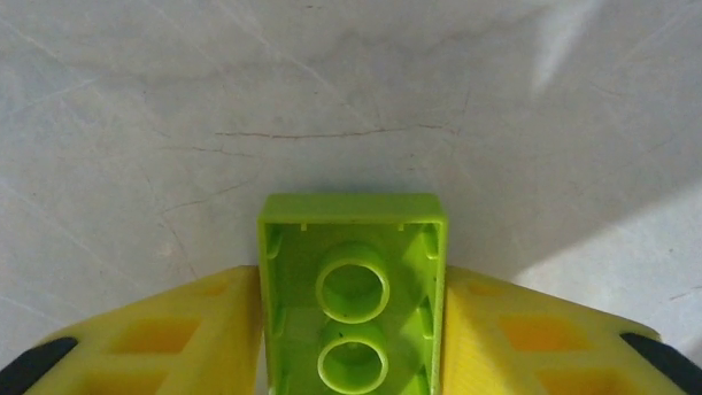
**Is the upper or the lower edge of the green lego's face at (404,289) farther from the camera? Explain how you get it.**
Normal (right, down, forward): x=0.00, y=0.38, z=-0.92
Result: the lower edge

